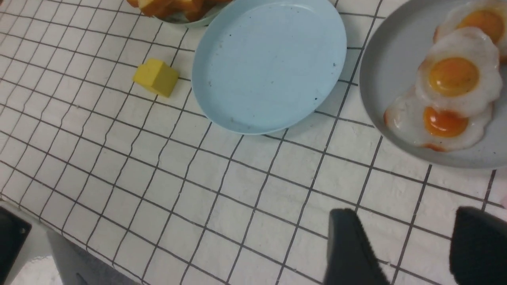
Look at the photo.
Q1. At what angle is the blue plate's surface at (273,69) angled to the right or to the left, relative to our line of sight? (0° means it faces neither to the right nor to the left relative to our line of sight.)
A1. 23° left

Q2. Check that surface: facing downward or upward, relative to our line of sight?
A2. up

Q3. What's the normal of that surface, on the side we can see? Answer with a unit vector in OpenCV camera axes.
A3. [-0.38, -0.31, -0.87]

